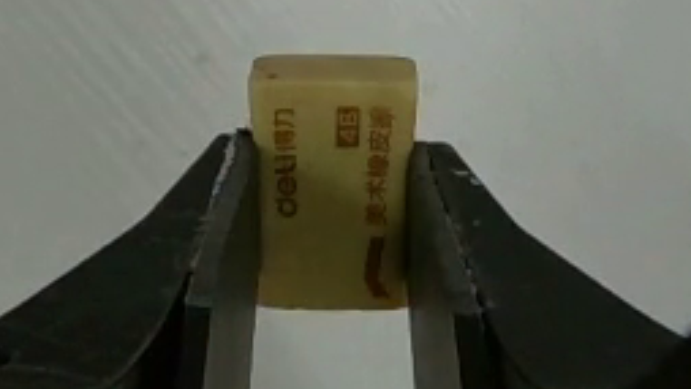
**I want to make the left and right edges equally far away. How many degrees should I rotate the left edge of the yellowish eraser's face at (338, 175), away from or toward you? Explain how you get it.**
Normal (right, down, forward): [-0.02, 0.36, -0.93]
Result: Turn it 2 degrees toward me.

